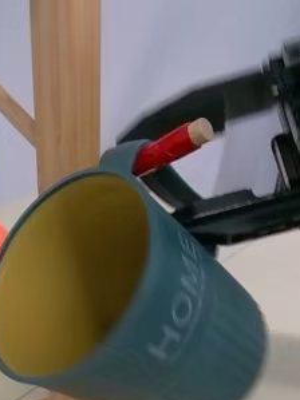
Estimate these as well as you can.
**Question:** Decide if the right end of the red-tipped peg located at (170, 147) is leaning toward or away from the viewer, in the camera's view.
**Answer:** Toward

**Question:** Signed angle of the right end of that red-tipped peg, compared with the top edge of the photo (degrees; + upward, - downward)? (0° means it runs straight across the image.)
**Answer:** 30

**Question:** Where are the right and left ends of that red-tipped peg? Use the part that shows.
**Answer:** (210, 125) and (132, 169)

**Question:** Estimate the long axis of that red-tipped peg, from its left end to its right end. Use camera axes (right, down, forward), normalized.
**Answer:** x=0.63, y=-0.29, z=-0.72

